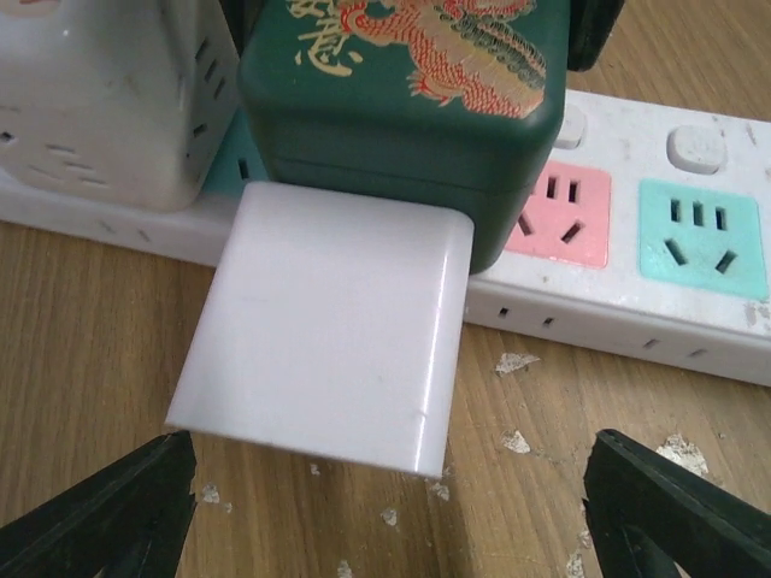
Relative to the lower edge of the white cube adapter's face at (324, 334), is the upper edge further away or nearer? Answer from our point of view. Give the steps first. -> Normal (right, down, forward): x=-0.01, y=-0.40, z=-0.92
Result: Further away.
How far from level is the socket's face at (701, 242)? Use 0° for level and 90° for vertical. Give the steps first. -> Normal (right, down, forward): x=-0.01, y=-0.42, z=-0.91
Up: x=0.00, y=-0.41, z=-0.91
Result: 1 deg.
